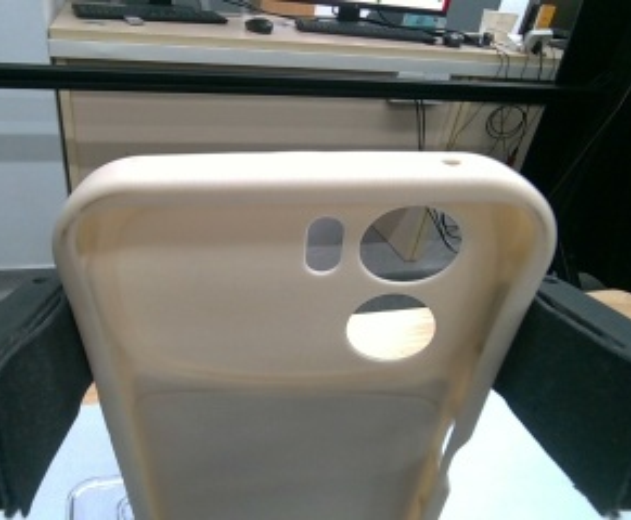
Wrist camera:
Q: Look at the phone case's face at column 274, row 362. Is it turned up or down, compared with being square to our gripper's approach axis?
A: down
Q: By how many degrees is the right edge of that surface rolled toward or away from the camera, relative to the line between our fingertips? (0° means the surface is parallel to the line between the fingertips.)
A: 1 degree away from the camera
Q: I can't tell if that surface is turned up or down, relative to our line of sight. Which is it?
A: down
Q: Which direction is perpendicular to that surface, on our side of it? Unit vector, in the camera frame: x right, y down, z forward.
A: x=0.16, y=0.46, z=-0.87
